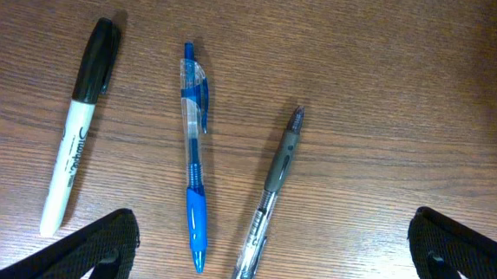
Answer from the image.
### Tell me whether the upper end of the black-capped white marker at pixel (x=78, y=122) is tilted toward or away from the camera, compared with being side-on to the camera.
Toward

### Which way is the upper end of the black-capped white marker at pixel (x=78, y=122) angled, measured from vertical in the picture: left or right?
Right

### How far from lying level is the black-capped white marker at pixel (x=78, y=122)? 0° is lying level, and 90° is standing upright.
1 degree

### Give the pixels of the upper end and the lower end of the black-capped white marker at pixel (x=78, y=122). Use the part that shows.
(x=107, y=19) and (x=47, y=236)

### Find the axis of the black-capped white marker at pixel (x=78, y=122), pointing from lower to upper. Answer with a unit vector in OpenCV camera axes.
x=0.30, y=-0.94, z=-0.15

